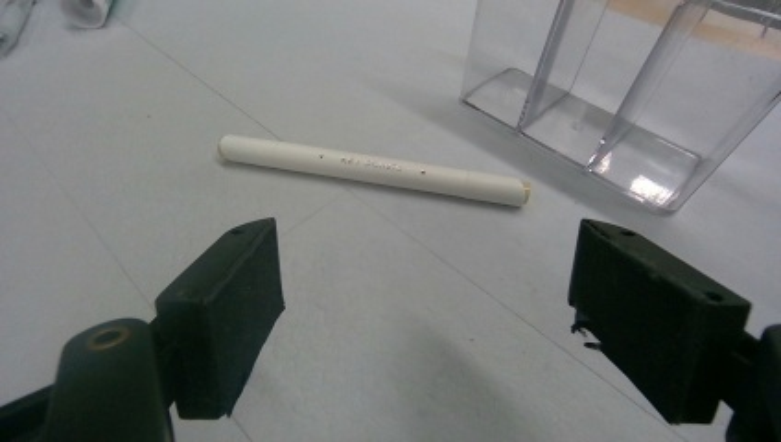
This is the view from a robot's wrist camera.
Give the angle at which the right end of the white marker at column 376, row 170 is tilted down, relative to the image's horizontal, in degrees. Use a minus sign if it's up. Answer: 9
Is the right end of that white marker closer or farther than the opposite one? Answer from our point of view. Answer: closer
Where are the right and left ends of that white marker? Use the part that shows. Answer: column 530, row 195 and column 218, row 146
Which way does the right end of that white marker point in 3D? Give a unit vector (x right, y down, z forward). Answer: x=0.98, y=0.17, z=-0.09
